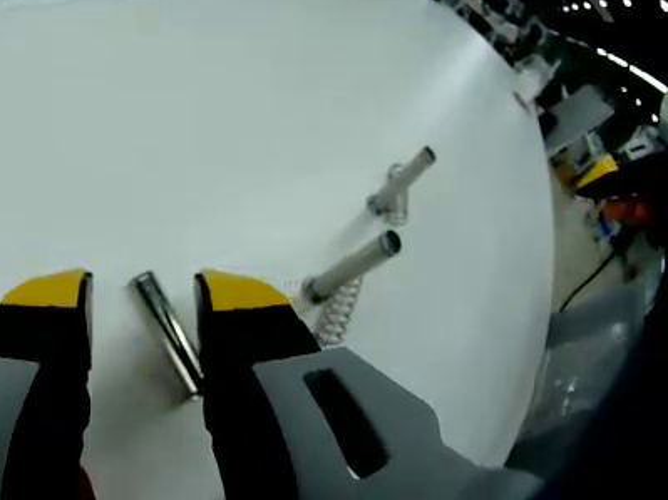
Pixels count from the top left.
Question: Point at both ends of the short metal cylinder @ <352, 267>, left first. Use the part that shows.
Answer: <304, 295> and <399, 236>

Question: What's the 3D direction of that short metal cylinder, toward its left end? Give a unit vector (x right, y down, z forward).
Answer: [-0.61, 0.40, 0.69]

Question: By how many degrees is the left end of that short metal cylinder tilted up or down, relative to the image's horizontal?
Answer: 32° down

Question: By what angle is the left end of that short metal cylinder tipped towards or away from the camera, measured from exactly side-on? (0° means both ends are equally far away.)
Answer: 43° away

